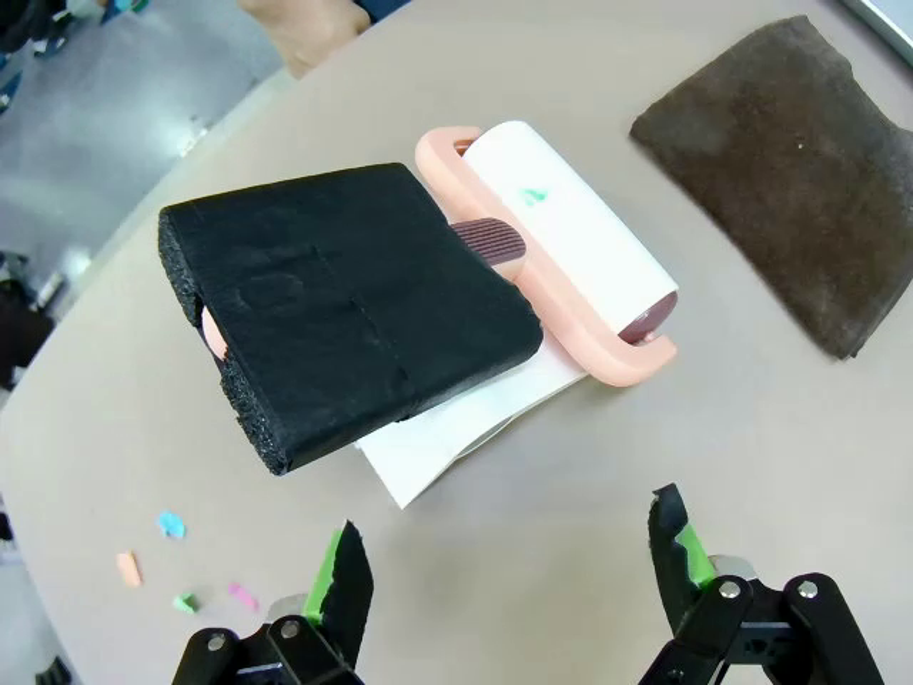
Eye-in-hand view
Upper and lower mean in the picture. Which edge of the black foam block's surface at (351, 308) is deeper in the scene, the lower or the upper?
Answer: Upper.
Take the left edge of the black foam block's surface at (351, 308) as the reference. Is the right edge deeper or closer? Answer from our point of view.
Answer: Deeper.
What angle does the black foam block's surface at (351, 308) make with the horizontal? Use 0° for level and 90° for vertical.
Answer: 42°.
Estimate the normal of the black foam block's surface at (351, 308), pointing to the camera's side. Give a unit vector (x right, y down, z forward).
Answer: x=0.40, y=-0.54, z=-0.74
